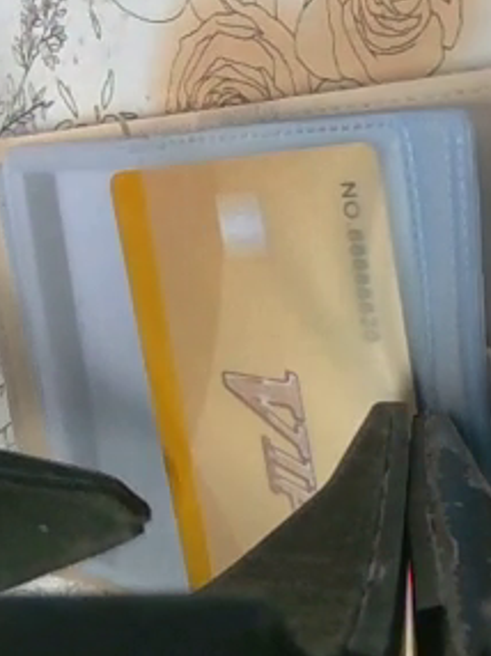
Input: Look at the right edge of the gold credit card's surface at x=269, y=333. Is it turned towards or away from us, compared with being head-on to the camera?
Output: towards us
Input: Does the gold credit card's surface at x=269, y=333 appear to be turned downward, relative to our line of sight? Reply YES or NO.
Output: YES
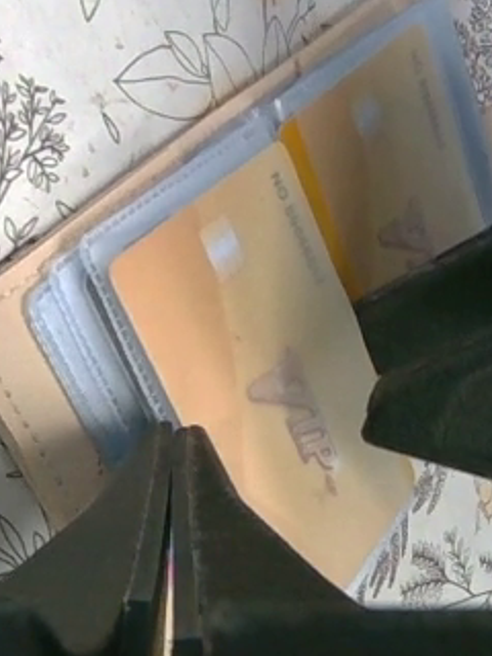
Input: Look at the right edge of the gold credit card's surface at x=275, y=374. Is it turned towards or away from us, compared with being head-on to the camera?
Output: away from us
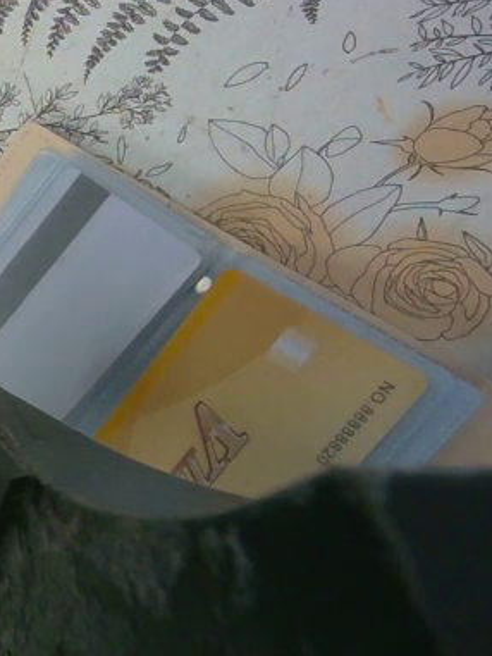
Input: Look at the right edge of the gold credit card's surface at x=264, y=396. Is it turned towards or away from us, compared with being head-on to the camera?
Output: towards us
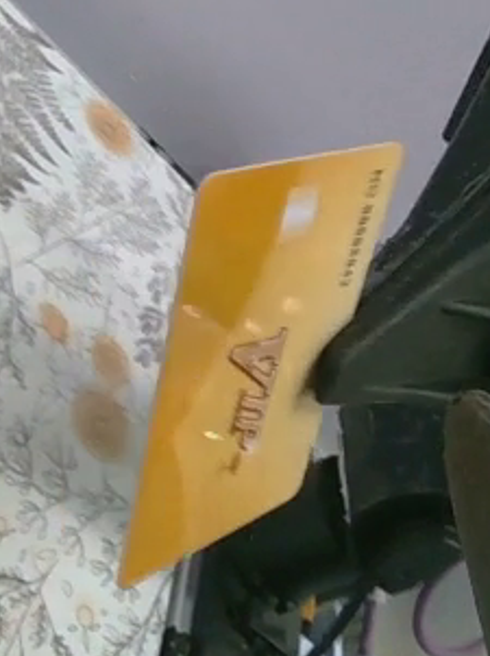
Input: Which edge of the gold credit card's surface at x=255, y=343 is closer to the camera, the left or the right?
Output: the left edge
